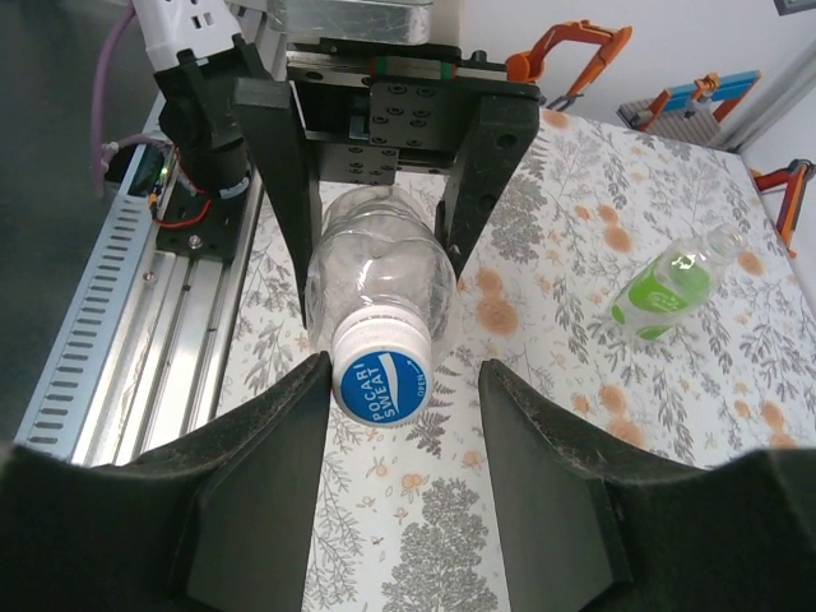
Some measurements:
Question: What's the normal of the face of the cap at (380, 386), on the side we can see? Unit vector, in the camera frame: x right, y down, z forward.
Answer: x=0.08, y=0.38, z=-0.92

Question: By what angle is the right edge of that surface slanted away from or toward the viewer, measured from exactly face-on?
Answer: Away by 2°

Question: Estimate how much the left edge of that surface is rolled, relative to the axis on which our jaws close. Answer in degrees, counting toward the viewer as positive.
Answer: 5

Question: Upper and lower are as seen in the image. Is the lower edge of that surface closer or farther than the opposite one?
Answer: Farther

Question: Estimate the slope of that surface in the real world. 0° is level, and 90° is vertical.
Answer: 53°

